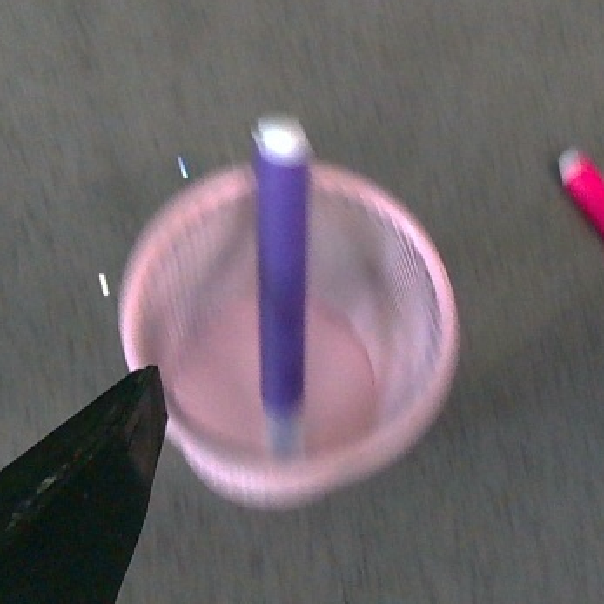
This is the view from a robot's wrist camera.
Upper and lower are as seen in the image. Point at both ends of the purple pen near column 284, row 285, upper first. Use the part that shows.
column 287, row 117 and column 281, row 457

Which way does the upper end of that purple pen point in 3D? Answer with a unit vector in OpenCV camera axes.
(0.03, -0.78, -0.62)

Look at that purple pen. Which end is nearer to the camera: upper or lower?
the upper end

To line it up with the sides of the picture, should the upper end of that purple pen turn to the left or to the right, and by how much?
turn it 1 degree to the left

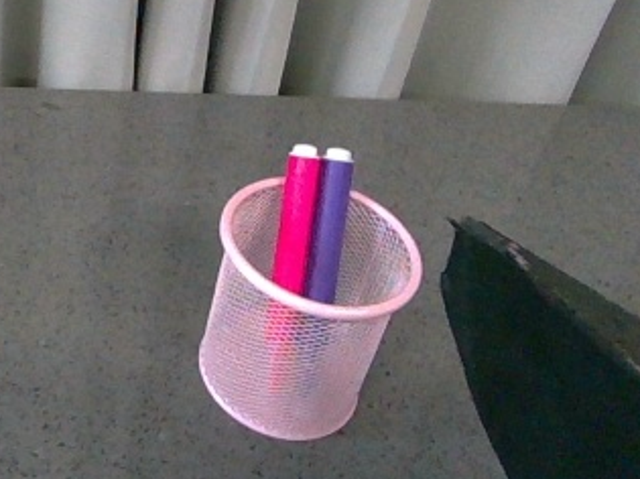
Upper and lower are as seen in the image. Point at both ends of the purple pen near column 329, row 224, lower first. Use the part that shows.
column 319, row 301 and column 340, row 148

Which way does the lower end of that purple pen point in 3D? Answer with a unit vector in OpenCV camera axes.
(-0.16, 0.98, 0.15)

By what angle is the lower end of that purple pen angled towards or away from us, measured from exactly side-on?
7 degrees away from us

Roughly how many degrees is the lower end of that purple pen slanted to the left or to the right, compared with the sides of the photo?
8 degrees to the left

